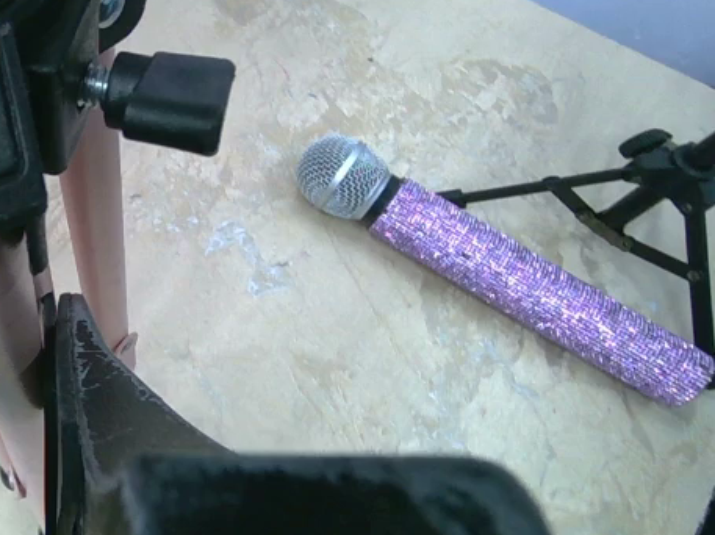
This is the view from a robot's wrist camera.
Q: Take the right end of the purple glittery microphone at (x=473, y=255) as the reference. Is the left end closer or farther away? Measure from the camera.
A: Closer
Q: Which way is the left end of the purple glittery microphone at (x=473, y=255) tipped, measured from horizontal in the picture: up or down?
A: Up
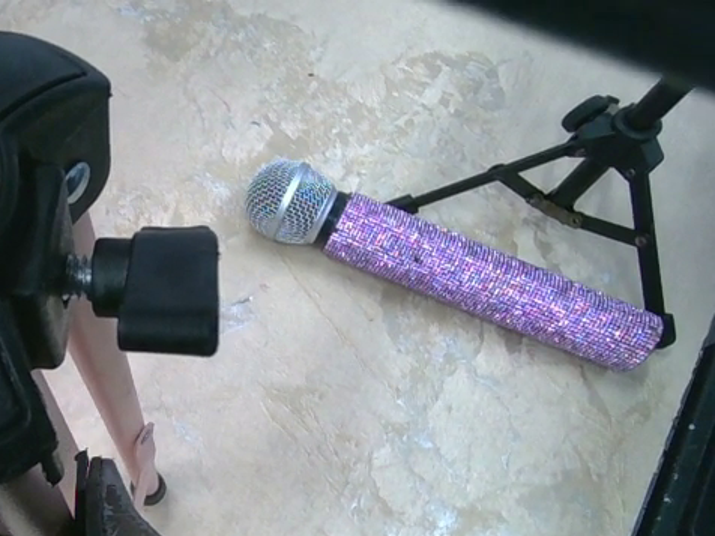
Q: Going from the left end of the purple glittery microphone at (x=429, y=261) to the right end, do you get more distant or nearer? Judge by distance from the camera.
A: More distant
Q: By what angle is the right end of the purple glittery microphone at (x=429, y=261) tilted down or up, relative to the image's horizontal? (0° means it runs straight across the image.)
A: Down by 22 deg
